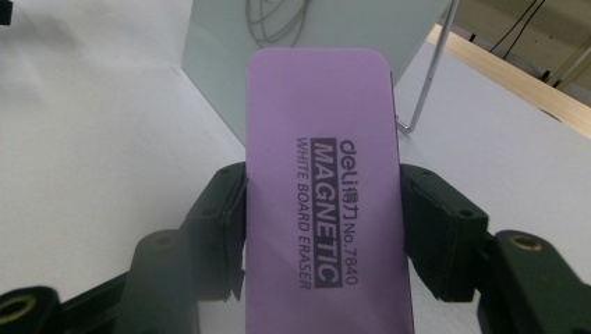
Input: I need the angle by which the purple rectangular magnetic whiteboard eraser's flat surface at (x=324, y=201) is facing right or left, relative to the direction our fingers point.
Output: right by 1°
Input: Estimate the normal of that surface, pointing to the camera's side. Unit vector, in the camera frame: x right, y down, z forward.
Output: x=0.02, y=-0.16, z=-0.99
